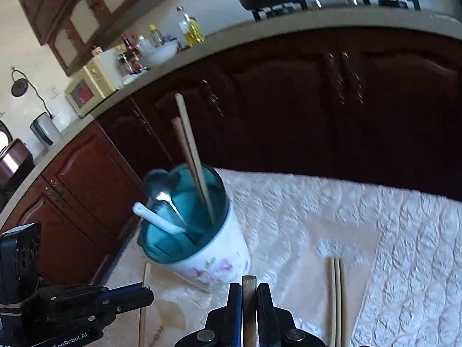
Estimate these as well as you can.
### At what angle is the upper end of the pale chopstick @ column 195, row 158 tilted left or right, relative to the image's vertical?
15° left

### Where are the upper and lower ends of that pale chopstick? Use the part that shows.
column 178, row 92 and column 214, row 224

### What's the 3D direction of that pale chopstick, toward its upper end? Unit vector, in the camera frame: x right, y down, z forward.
x=-0.24, y=-0.96, z=-0.18

